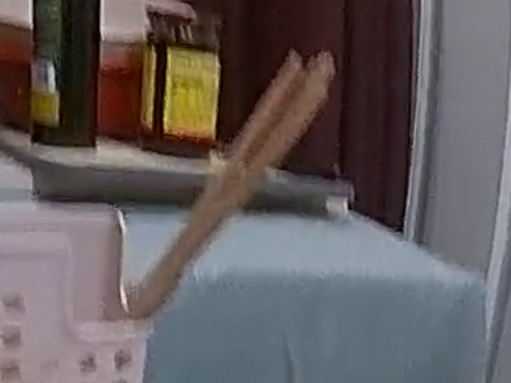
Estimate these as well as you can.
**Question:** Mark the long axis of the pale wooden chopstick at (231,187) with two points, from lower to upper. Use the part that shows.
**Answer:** (130,317) and (328,55)

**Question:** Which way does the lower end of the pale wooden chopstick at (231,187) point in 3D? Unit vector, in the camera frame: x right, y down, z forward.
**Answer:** [-0.61, 0.77, 0.18]

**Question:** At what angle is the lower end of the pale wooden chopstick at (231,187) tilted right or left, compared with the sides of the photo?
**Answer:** 37 degrees left

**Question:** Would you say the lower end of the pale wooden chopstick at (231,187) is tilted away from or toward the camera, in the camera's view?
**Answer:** Away

